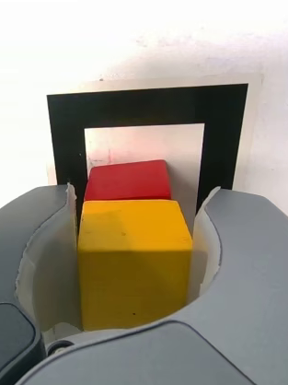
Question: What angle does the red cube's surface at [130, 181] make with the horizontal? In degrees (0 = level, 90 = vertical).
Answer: 88°.

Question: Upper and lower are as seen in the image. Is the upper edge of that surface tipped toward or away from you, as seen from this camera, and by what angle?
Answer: Away from me by 62°.

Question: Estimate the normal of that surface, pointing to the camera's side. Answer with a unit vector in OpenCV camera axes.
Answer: [-0.05, -0.87, -0.49]

